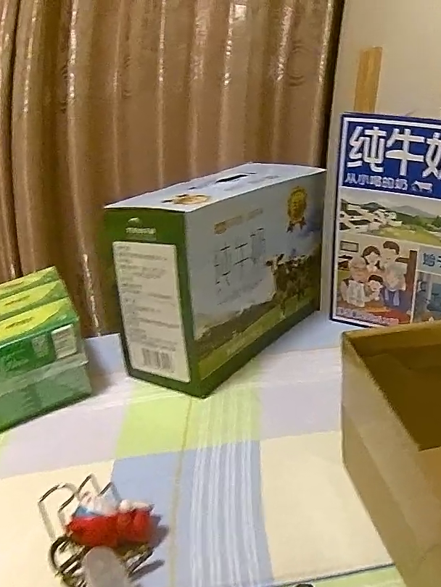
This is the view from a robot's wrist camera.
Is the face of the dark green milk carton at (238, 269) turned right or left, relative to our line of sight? right
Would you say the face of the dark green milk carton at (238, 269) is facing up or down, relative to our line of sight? down
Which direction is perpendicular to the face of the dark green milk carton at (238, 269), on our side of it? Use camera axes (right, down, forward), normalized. [0.78, 0.15, -0.60]
